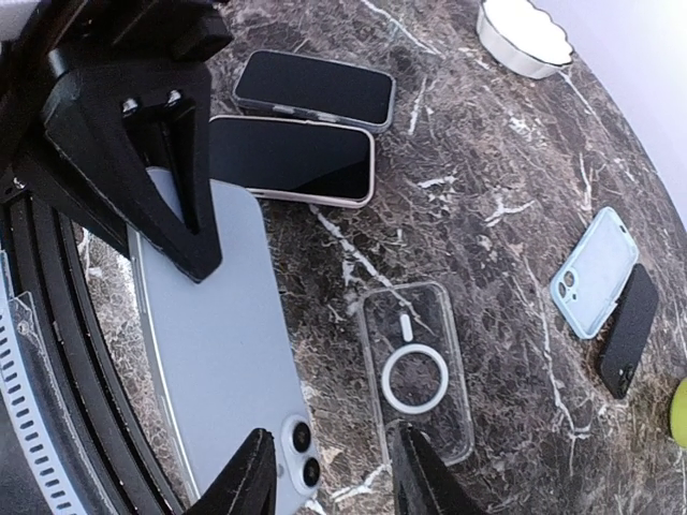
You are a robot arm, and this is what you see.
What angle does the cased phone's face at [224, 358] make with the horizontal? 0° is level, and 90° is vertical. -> 49°.
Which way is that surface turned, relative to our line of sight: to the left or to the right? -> To the right.
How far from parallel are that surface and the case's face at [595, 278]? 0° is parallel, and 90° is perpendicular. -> 51°.
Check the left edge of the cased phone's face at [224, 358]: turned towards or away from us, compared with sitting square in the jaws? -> Towards us.
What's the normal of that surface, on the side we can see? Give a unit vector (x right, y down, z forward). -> x=0.84, y=-0.25, z=-0.48
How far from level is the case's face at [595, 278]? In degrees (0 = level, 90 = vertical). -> 2°.
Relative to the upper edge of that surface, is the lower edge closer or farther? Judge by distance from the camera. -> Closer.
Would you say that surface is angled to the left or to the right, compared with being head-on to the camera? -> To the right.
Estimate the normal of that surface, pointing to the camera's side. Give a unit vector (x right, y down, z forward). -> x=0.14, y=-0.23, z=-0.96
